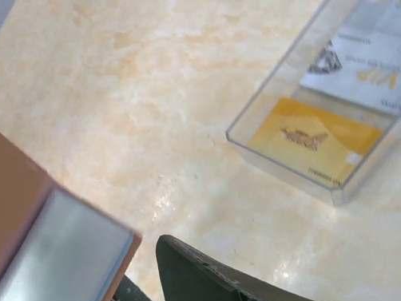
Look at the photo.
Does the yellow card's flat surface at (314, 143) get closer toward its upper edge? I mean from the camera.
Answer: no
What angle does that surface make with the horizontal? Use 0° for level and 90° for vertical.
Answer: 0°
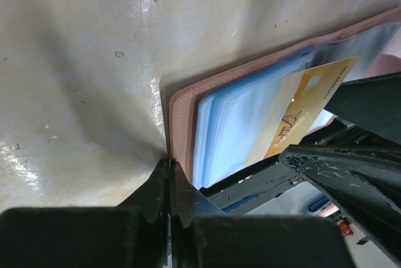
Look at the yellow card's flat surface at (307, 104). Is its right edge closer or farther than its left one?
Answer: farther
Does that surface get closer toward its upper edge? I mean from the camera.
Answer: yes
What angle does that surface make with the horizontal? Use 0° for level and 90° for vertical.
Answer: 1°
